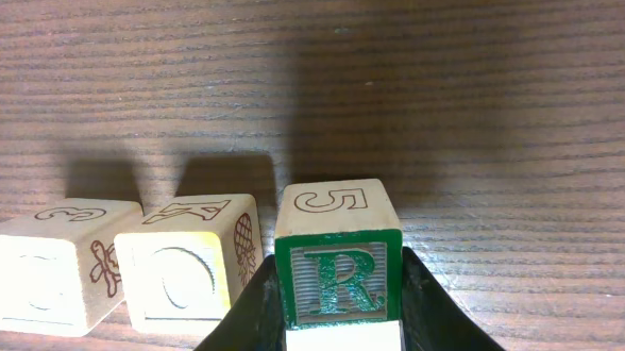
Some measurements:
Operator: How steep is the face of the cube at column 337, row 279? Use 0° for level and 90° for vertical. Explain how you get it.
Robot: Normal (right, down, forward): (0.00, 0.33, -0.95)
Up: (-0.14, 0.26, -0.96)
Result: 9 degrees
